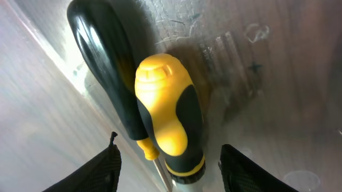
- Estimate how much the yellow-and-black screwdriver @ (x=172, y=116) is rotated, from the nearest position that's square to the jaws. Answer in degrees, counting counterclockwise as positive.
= 16
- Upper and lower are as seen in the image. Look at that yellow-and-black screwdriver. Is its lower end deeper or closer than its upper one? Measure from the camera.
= Deeper
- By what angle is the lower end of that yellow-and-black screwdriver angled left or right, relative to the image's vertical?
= Right by 18 degrees
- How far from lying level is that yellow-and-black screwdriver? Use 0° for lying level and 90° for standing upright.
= 6 degrees
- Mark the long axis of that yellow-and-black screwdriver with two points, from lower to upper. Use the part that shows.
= (x=193, y=182) and (x=153, y=55)
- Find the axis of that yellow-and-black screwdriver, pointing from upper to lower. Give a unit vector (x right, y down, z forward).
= x=0.27, y=0.90, z=0.35
